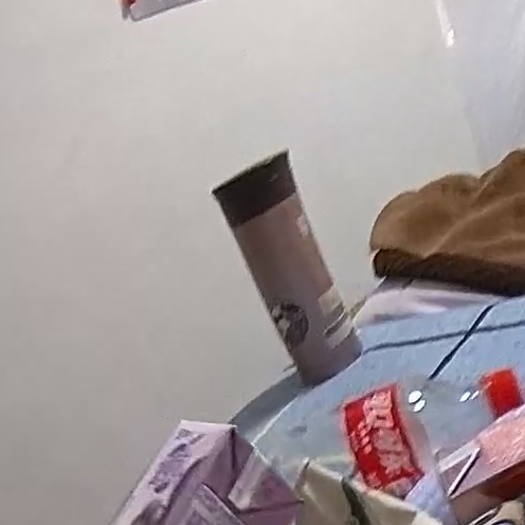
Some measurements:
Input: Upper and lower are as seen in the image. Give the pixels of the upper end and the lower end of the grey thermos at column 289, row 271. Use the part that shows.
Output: column 250, row 166 and column 336, row 374
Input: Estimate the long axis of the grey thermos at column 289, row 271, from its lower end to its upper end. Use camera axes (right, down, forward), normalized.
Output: x=-0.44, y=-0.89, z=-0.12
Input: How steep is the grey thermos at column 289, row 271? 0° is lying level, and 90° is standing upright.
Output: 89°
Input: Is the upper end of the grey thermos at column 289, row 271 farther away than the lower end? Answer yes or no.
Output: No
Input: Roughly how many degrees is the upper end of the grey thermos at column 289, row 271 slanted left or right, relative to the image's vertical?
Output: Left by 23°
